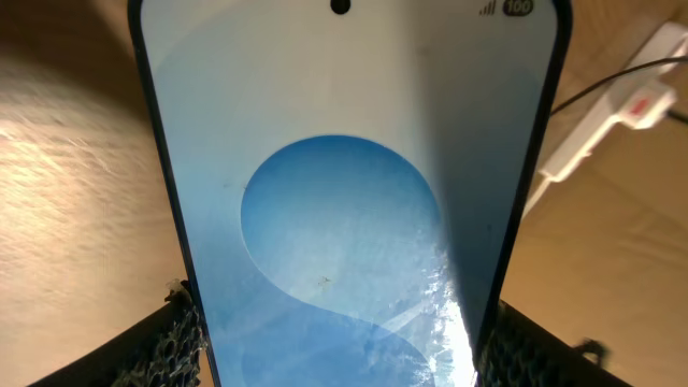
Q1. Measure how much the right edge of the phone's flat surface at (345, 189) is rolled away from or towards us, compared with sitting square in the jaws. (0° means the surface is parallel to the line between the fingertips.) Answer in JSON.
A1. {"direction": "towards", "degrees": 3}

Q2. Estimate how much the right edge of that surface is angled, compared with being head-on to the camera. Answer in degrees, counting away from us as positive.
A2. -4

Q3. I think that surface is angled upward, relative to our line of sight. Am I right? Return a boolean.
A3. False

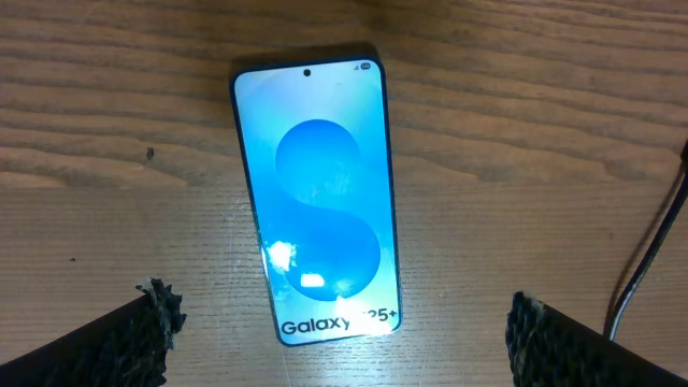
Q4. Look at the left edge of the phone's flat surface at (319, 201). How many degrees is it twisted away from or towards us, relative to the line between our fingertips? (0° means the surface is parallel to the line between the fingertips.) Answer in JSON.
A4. {"direction": "towards", "degrees": 5}

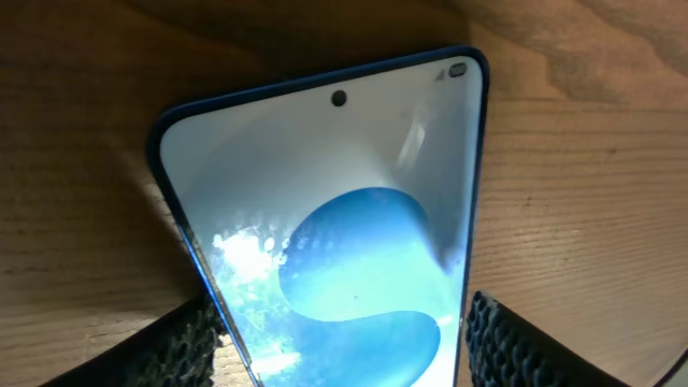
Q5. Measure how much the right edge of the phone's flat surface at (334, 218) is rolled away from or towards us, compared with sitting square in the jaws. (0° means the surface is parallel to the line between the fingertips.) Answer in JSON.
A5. {"direction": "away", "degrees": 17}

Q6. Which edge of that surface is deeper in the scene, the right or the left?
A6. The right edge

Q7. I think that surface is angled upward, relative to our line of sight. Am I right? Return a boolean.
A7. False

